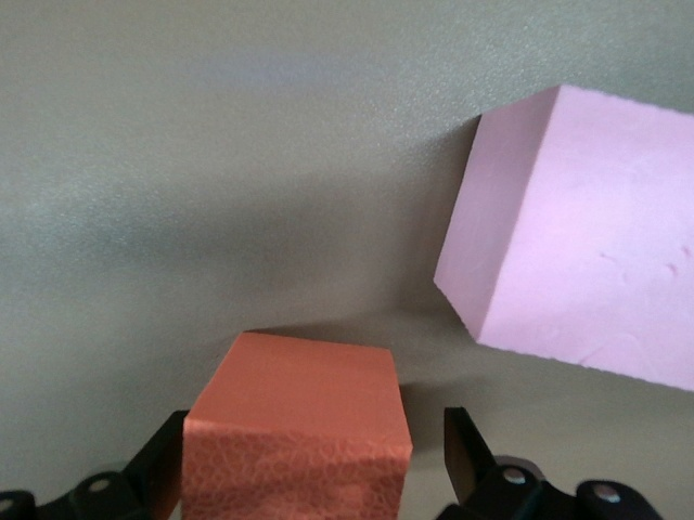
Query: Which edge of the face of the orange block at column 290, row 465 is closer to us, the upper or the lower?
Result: upper
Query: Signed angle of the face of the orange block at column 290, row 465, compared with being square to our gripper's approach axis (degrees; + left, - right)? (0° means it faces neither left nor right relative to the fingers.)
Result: 0
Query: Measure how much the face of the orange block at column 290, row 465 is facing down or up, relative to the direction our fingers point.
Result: 5 degrees down
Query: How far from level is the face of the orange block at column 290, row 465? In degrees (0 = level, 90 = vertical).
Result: 1 degree
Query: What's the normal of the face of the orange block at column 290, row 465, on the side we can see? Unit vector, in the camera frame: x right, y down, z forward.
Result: [0.00, 0.20, -0.98]
